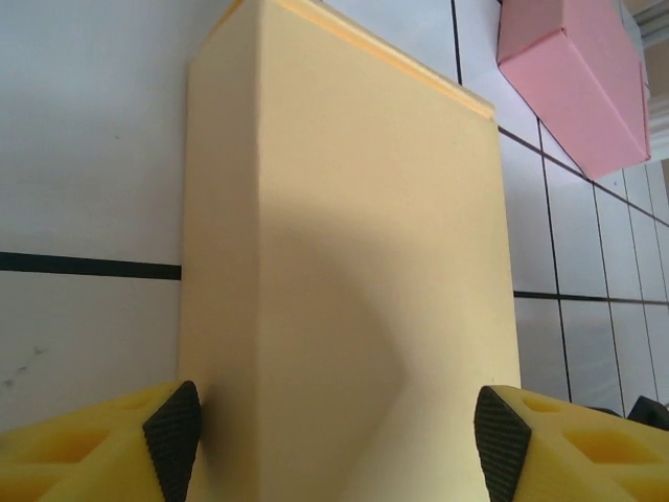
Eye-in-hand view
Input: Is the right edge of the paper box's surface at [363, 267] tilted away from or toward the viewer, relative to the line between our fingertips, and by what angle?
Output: 40 deg away from the viewer
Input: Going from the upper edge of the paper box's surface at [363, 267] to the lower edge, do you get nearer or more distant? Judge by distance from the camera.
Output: nearer
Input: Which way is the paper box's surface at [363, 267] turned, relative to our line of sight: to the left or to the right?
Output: to the right
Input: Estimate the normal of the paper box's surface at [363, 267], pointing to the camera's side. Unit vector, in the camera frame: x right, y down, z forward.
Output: [0.64, -0.14, -0.76]
